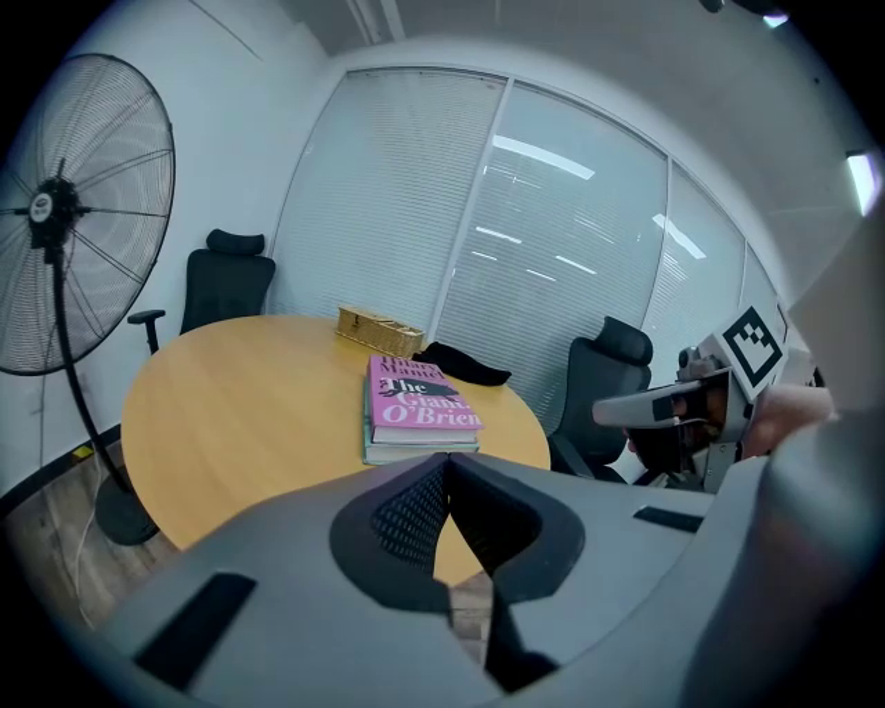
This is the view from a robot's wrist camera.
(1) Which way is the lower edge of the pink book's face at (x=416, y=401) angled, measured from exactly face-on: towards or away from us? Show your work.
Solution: Normal (right, down, forward): (0.29, -0.92, -0.27)
Result: towards
